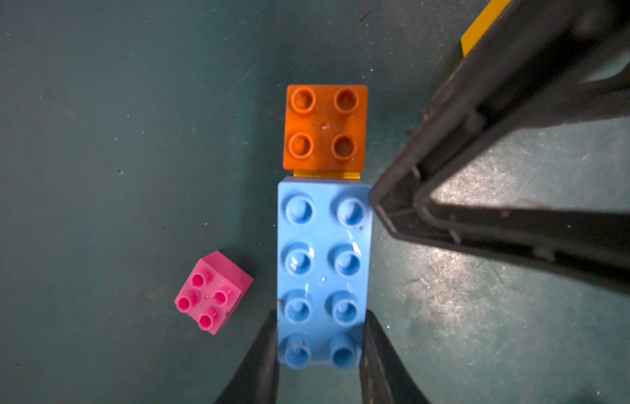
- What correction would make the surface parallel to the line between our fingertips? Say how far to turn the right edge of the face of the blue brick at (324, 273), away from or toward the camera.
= 0°.
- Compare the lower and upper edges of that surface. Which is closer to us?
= The upper edge.
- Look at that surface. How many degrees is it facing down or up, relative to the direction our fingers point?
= Up by 21°.
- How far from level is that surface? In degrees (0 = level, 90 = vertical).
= 7°.
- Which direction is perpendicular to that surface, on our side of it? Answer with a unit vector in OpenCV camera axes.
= (-0.02, 0.12, -0.99)
